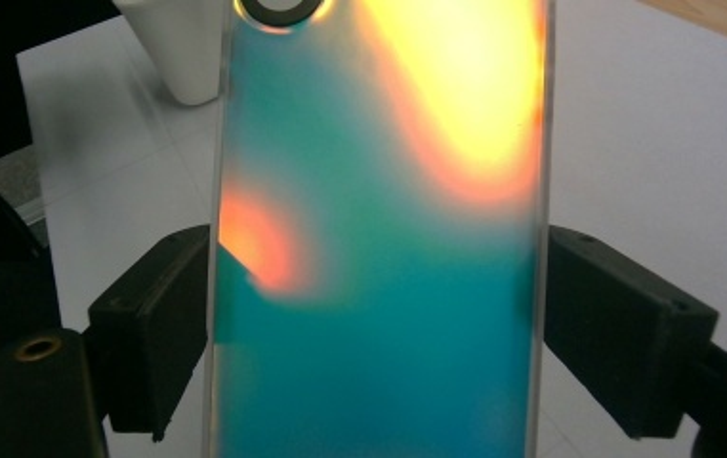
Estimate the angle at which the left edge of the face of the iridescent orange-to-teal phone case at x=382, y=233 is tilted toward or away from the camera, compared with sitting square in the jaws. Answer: 2° away
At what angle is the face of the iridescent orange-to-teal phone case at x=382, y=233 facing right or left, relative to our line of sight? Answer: 5° right
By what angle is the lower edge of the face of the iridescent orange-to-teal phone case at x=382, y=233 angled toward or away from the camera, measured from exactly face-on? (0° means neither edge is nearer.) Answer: 1° away
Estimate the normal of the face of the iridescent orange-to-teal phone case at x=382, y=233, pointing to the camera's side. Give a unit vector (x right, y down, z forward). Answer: (0.05, 0.01, -1.00)
